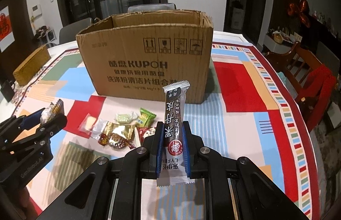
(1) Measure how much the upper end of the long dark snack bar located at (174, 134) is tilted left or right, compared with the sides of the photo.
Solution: right by 1 degree
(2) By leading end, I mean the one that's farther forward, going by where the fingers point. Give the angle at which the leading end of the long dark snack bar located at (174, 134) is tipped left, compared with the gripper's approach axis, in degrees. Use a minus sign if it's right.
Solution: -2
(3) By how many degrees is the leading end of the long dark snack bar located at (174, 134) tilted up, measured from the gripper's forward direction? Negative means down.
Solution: 36
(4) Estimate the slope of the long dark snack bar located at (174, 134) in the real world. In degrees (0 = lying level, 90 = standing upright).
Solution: 8 degrees
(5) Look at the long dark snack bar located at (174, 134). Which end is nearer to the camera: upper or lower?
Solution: the lower end
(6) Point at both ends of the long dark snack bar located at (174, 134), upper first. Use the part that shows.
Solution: (175, 80) and (172, 186)
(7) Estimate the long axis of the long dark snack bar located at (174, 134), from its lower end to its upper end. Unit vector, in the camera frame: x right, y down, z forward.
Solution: x=0.03, y=-0.87, z=0.50
